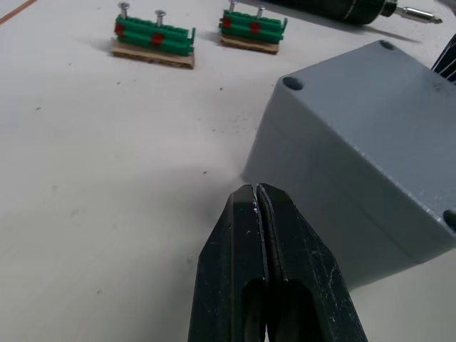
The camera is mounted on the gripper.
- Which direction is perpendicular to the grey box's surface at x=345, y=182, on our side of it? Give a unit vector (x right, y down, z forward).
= (-0.77, 0.40, -0.50)
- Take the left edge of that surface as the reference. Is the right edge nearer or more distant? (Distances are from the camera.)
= nearer
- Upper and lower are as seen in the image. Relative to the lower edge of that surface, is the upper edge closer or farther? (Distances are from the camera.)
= closer
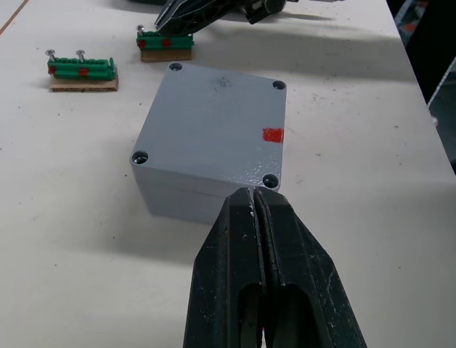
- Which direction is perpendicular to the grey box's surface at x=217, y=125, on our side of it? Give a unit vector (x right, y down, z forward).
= (0.09, -0.52, -0.85)
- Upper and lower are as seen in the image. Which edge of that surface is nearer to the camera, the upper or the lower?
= lower
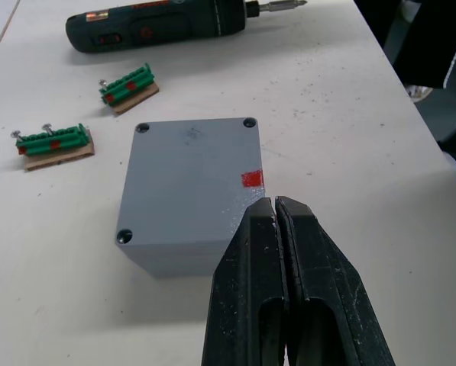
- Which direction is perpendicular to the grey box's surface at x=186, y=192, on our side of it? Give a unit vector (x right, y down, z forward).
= (-0.07, -0.51, -0.85)
